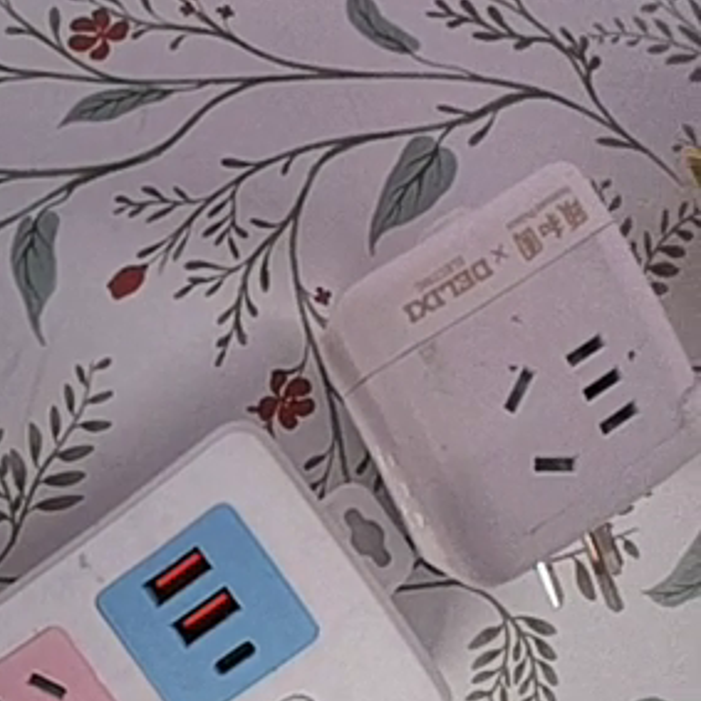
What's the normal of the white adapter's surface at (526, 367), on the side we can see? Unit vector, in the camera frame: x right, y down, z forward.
[0.05, -0.12, -0.99]
